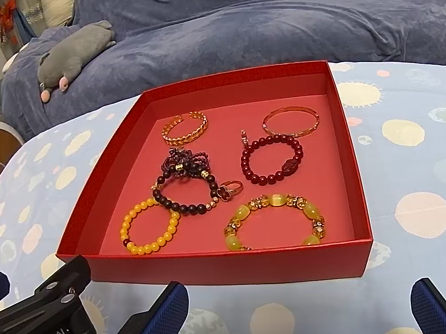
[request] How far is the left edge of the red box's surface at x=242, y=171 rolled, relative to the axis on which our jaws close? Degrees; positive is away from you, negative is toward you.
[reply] 5
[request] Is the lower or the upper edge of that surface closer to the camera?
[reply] Lower.
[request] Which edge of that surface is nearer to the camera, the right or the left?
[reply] Right.
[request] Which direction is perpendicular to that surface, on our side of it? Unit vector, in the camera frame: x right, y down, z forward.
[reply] [-0.29, -0.70, -0.65]
